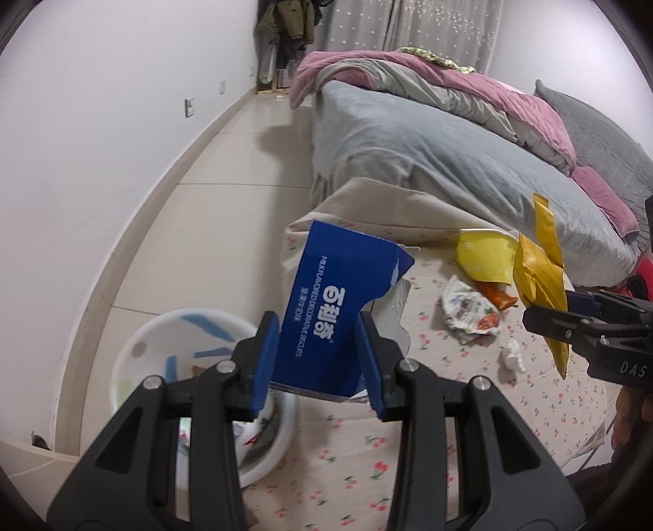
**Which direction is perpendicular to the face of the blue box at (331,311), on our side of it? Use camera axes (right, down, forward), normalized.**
[0.07, -0.01, -1.00]

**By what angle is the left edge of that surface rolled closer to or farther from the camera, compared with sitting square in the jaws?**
Closer by 1 degree

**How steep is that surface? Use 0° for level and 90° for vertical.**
39 degrees

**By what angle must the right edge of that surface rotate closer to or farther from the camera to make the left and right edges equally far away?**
Turn it closer to the camera by 5 degrees

